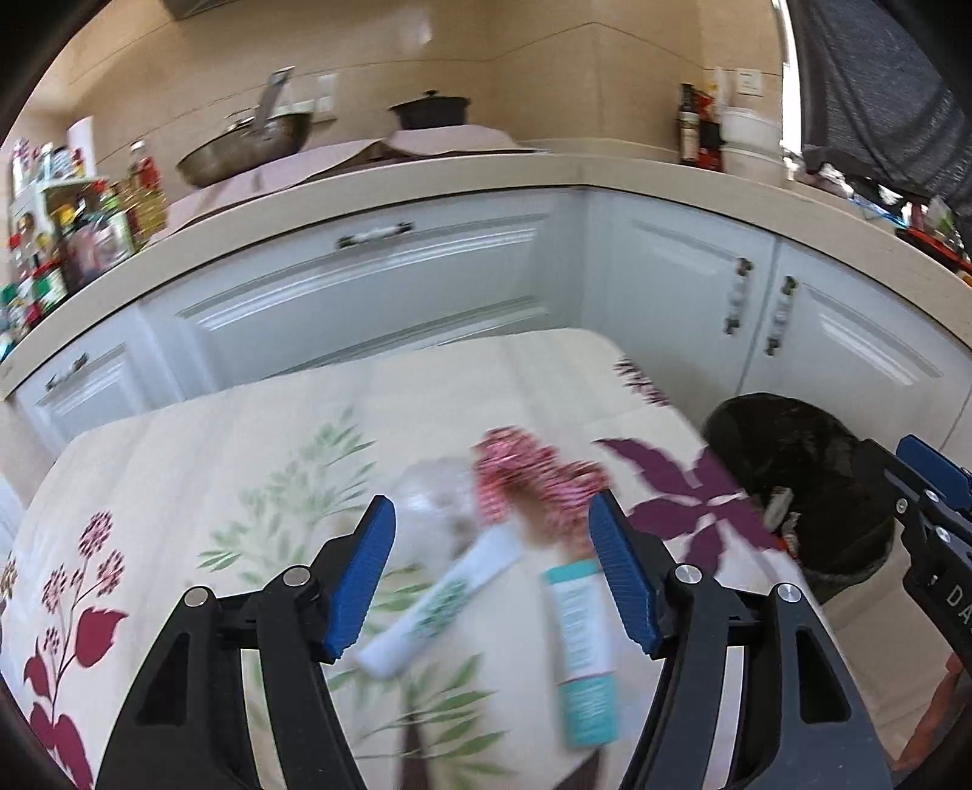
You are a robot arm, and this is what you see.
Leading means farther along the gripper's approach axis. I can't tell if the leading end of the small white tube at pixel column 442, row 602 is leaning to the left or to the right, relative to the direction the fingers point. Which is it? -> to the right
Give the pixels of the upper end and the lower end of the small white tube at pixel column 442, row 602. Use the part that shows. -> column 513, row 527 and column 367, row 673
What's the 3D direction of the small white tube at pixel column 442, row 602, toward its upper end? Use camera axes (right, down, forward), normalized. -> [0.64, -0.52, 0.56]
